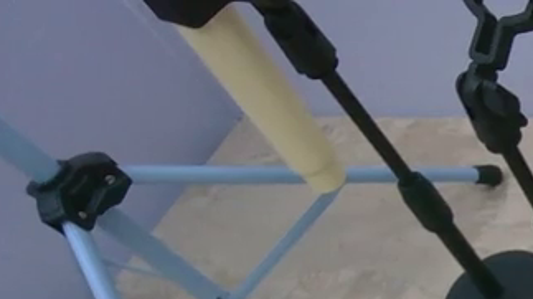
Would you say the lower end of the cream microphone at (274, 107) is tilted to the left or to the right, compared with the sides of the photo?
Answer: To the right.
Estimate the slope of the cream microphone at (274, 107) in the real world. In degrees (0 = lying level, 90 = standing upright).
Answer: 83°.
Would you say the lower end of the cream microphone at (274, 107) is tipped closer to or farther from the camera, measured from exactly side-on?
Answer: Farther from the camera.
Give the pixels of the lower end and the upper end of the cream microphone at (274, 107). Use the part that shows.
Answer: (335, 190) and (202, 11)
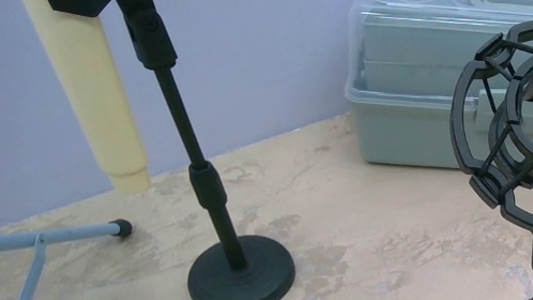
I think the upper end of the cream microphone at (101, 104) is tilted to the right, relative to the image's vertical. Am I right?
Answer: No.
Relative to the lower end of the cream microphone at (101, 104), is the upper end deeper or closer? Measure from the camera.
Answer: Closer.
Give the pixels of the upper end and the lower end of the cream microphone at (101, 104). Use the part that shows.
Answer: (57, 0) and (136, 192)
